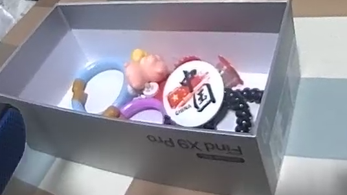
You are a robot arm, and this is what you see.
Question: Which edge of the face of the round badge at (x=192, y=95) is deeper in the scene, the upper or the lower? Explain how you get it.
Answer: Normal (right, down, forward): (-0.51, -0.21, -0.84)
Result: the upper edge

